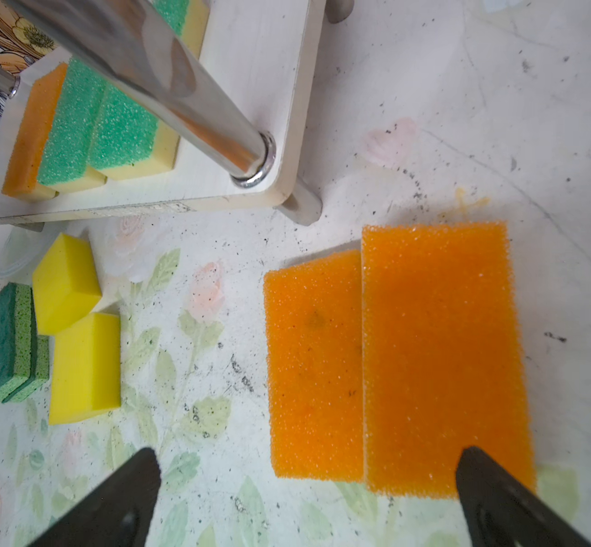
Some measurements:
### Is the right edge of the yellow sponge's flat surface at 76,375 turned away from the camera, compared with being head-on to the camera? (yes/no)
no

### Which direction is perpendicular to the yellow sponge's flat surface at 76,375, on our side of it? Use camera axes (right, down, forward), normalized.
[-0.50, -0.24, -0.83]

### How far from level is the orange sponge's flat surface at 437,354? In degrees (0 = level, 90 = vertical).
16 degrees

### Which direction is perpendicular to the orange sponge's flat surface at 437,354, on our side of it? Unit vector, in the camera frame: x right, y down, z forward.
[-0.26, -0.26, -0.93]

